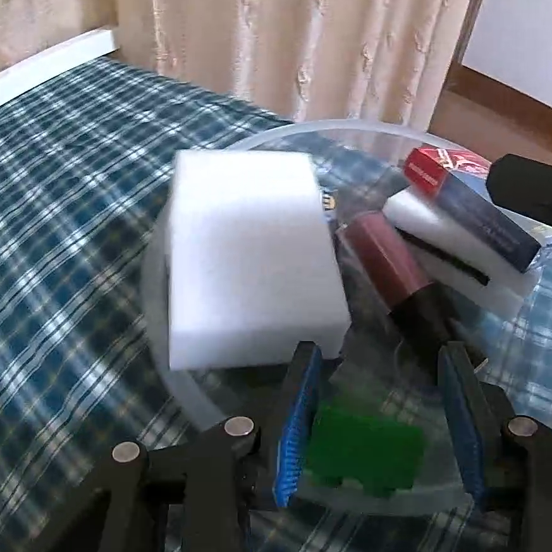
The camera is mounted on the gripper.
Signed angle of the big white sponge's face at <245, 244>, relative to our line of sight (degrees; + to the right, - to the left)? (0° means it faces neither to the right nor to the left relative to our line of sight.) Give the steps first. Normal (right, down, forward): [0.13, -0.53, -0.84]
Result: 5
